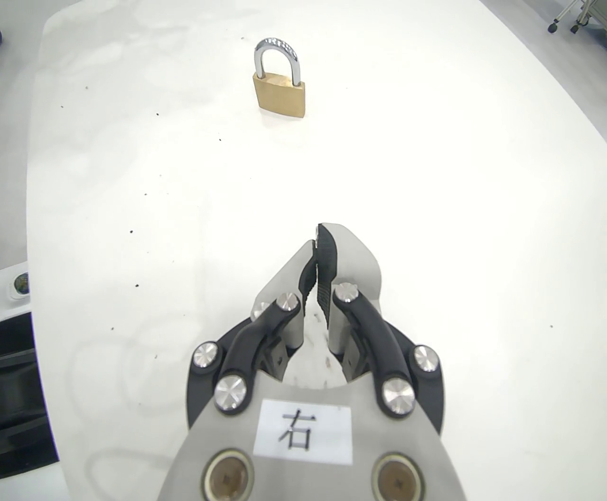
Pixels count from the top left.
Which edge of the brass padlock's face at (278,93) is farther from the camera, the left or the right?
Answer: the left edge
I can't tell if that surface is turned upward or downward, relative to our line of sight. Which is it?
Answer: down
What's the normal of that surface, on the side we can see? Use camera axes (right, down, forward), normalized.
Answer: x=-0.30, y=0.88, z=-0.36
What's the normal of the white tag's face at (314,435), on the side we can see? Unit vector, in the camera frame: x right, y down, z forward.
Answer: x=-0.04, y=-0.81, z=-0.59
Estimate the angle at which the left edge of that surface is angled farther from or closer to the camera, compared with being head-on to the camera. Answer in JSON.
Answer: {"direction": "farther", "degrees": 1}
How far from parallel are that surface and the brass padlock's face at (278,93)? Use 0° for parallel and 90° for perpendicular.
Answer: 61°
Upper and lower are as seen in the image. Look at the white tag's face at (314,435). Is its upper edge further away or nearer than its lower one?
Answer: further away
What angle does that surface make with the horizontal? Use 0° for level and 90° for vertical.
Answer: 39°
